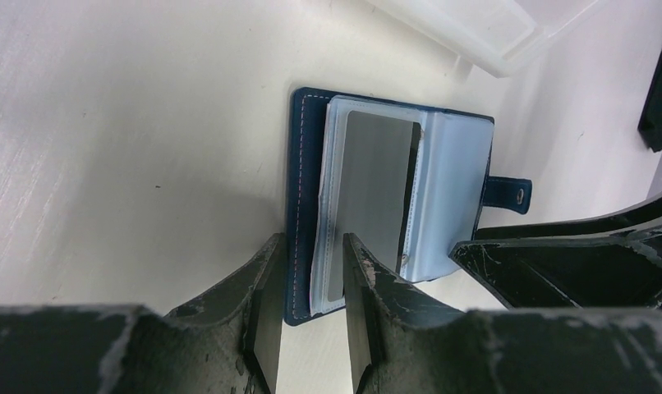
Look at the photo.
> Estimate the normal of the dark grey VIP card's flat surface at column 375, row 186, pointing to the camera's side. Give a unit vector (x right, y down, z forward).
(0.62, 0.19, -0.76)
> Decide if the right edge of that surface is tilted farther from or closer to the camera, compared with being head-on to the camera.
farther from the camera
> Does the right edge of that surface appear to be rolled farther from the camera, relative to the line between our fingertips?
yep
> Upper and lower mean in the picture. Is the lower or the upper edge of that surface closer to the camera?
the upper edge
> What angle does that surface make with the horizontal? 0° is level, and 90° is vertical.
1 deg
